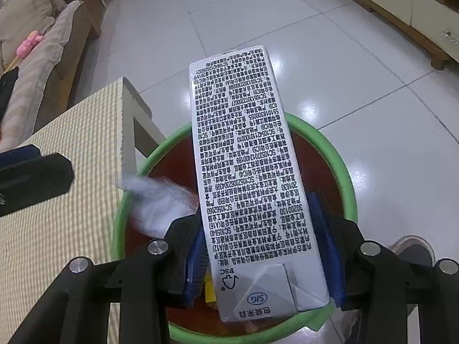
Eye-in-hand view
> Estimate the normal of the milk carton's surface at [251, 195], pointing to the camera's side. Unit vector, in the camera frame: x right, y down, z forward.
(-0.25, -0.28, -0.93)
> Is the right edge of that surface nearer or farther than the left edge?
nearer
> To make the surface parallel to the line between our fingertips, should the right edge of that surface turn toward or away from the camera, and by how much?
turn it away from the camera by 8°
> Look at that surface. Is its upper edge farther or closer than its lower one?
farther
